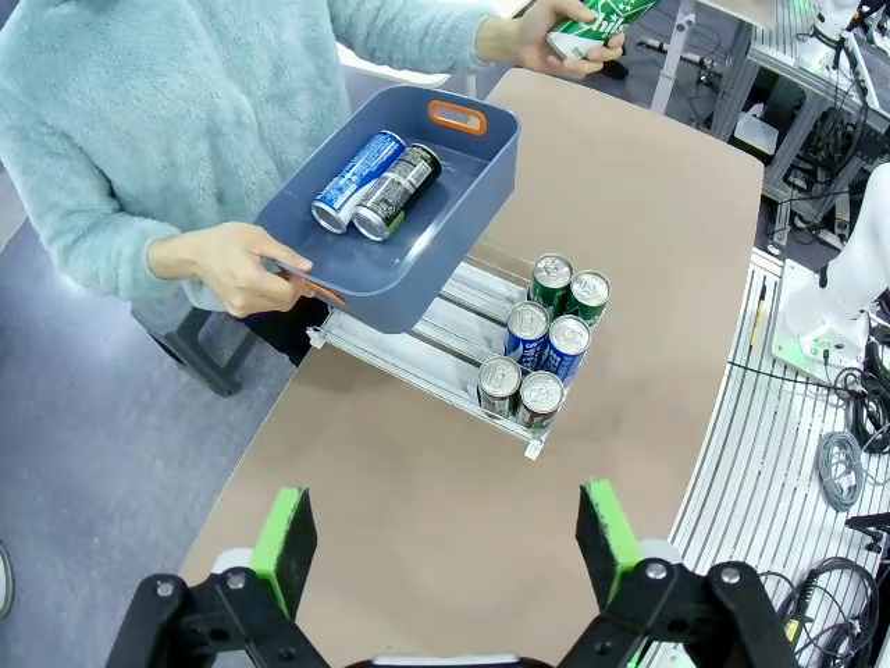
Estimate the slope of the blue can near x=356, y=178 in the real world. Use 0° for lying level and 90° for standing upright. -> 1 deg
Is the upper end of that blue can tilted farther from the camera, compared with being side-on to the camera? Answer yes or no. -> Yes
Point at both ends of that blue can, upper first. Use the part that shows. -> x=395, y=134 and x=319, y=223
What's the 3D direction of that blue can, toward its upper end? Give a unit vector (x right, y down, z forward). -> x=0.52, y=-0.80, z=0.30
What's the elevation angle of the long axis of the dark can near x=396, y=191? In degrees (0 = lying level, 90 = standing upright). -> 0 deg
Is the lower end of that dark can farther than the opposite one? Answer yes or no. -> No
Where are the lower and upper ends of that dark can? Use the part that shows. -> x=362, y=232 and x=431, y=151
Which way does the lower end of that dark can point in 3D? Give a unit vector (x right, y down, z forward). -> x=-0.54, y=0.78, z=-0.31
